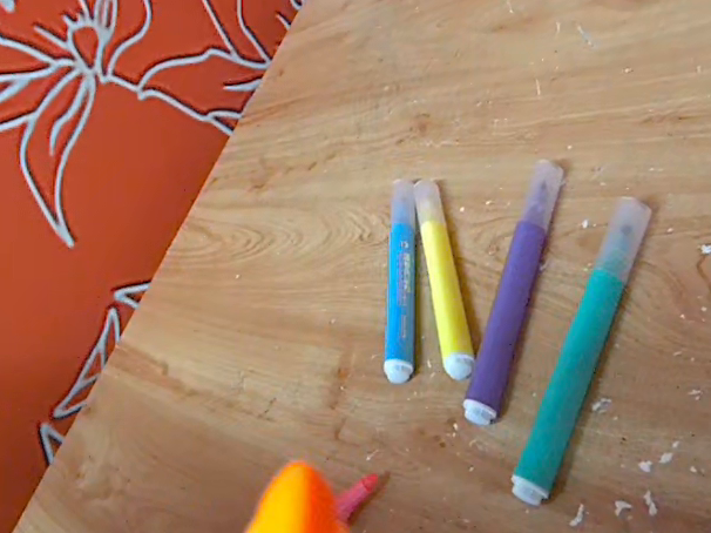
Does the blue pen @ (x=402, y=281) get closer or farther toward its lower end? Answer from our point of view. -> Closer.
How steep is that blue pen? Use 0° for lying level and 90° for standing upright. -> 0°.
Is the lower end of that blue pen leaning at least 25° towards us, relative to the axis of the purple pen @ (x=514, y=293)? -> No.
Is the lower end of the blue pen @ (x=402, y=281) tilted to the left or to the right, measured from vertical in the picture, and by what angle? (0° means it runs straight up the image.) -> Left by 2°.
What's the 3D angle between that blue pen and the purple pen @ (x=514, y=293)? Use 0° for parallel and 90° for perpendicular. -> 21°.
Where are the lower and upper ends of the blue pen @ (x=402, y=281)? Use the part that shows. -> (x=399, y=383) and (x=405, y=181)
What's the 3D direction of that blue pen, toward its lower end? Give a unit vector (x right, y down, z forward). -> (-0.07, 0.76, -0.64)
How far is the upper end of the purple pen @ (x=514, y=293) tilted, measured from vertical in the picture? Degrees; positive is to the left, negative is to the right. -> -16
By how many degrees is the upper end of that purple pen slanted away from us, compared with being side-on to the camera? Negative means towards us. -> 27
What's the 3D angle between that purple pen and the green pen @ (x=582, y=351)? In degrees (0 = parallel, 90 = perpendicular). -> 9°.
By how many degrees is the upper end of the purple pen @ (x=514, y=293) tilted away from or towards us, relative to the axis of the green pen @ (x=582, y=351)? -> Away by 6°.
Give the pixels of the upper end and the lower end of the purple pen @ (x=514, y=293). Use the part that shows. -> (x=551, y=162) and (x=477, y=424)
